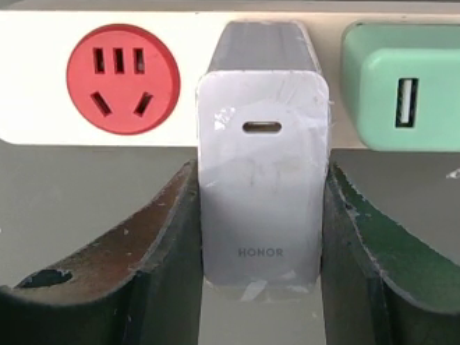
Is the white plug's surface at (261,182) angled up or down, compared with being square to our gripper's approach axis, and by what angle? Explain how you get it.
Normal (right, down, forward): (-0.05, 0.38, -0.92)
Fingers: (0.05, -0.84, 0.54)
Result: 35 deg up
